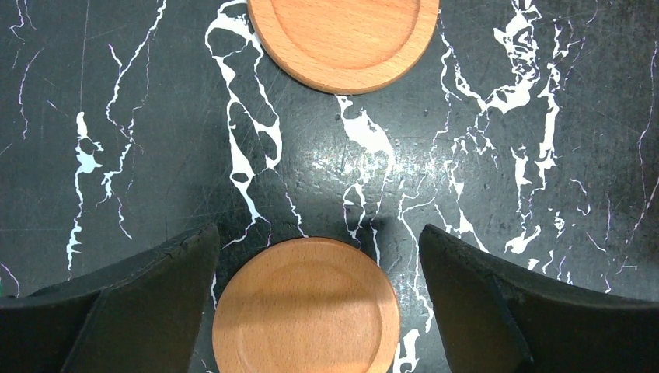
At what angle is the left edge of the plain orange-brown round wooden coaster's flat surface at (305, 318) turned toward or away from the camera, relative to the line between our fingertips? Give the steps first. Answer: Normal (right, down, forward): [0.16, 0.07, -0.98]
Line between the fingertips: [1.00, 0.00, 0.02]
Result: 8° toward
